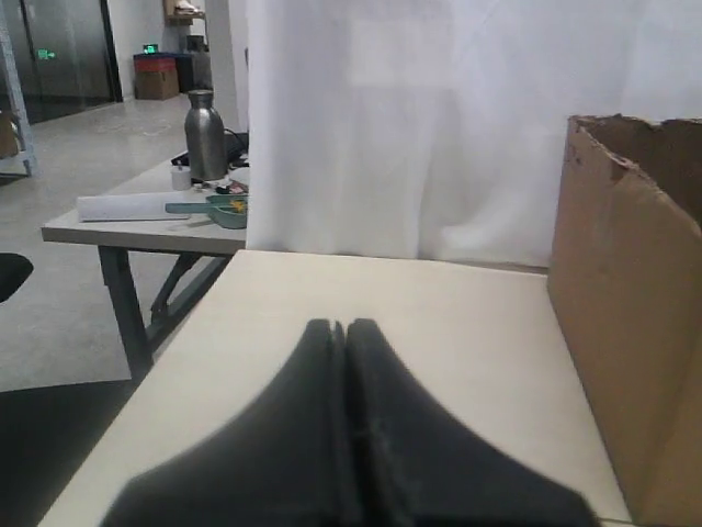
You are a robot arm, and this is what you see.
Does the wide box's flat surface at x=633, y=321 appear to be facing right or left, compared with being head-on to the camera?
left
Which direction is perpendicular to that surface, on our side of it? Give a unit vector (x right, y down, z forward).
[-0.99, -0.07, 0.14]
